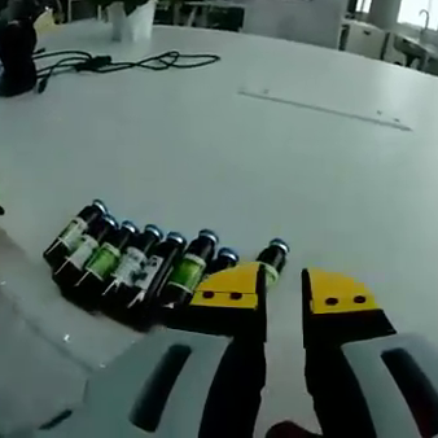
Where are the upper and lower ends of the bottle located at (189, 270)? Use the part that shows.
(212, 231) and (166, 309)
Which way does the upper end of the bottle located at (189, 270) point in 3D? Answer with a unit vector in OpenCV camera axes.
x=0.41, y=-0.64, z=0.65
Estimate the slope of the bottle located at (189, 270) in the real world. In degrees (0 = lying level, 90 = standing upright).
2°.
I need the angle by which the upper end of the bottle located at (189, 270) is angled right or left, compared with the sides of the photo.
31° right.
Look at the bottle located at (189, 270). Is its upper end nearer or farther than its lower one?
Farther.
